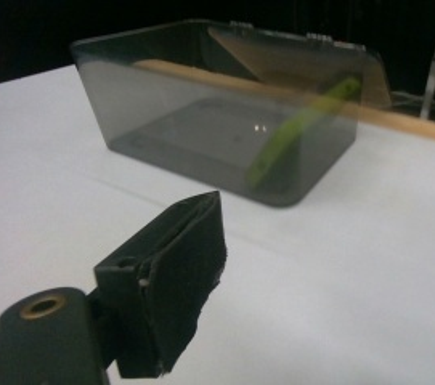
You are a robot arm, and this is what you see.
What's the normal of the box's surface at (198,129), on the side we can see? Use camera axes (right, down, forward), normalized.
[-0.63, 0.53, -0.58]
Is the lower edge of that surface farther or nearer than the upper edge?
Farther.
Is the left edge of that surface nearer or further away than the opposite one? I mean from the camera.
Further away.
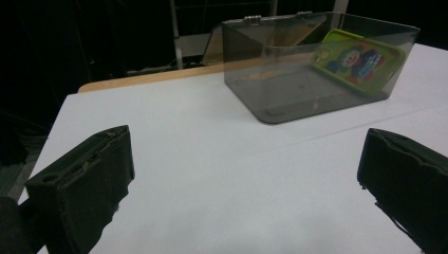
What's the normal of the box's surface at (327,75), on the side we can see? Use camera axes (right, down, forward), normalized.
[0.32, 0.54, -0.78]
